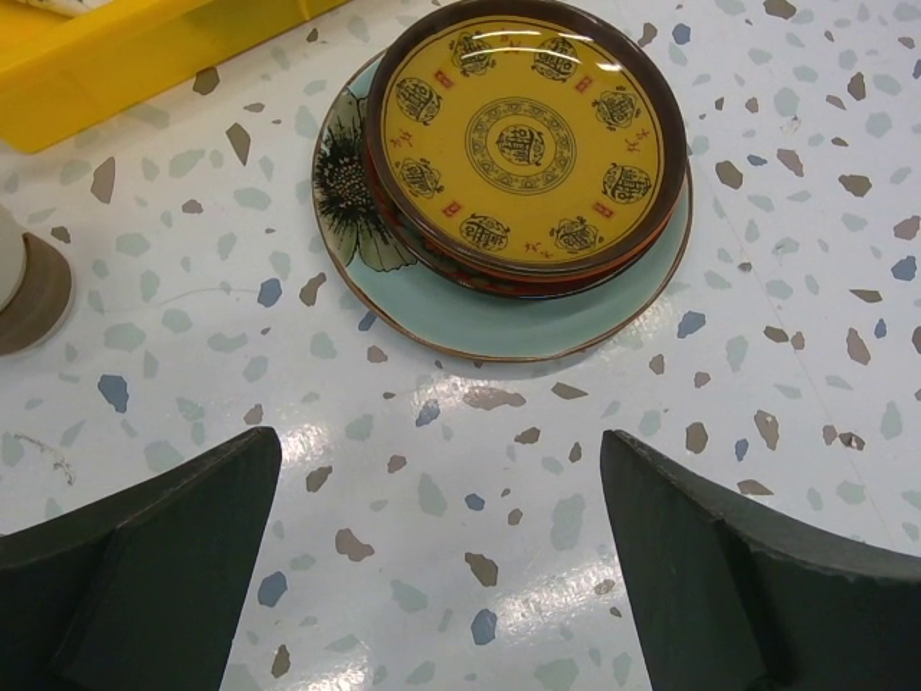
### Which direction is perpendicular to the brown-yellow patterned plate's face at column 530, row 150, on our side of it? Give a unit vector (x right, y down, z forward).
[0.10, -0.27, -0.96]

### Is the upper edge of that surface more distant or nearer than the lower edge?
More distant.

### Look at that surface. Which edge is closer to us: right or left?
Left.

